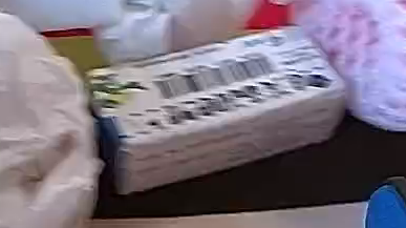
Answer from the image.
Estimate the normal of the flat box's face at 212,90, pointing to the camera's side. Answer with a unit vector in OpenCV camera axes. (0.09, -0.65, -0.76)
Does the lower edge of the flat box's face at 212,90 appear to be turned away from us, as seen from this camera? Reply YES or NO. NO
